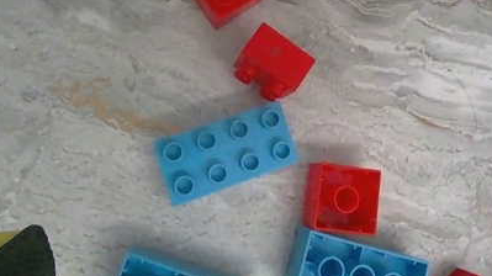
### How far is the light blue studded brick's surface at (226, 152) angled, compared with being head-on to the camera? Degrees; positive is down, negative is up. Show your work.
Normal (right, down, forward): [0.15, -0.03, -0.99]
Result: 0

